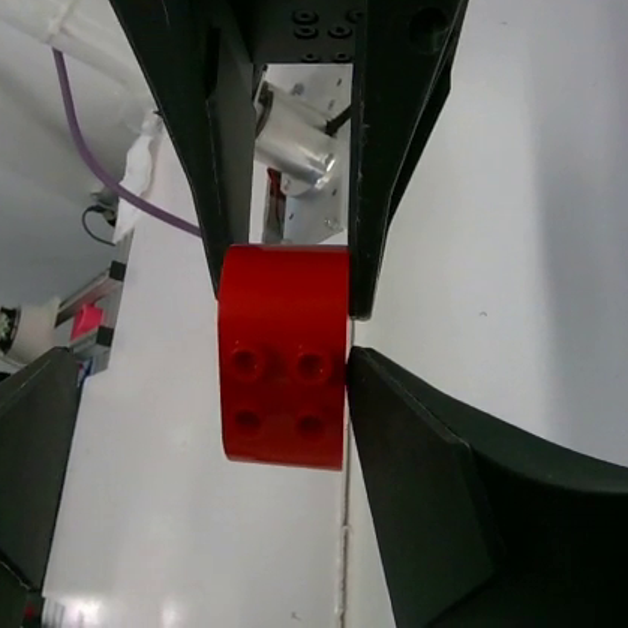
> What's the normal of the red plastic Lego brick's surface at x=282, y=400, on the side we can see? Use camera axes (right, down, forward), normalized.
x=-0.08, y=0.36, z=-0.93
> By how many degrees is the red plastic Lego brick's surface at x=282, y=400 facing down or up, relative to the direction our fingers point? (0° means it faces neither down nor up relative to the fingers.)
31 degrees up.
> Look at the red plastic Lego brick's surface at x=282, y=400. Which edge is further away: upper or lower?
The lower edge.
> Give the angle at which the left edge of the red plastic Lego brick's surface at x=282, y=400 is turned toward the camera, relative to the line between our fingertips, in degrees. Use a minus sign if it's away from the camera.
-13
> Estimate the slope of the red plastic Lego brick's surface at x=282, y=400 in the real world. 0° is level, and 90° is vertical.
58 degrees.
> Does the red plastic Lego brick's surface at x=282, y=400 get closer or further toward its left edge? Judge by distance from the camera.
Further.
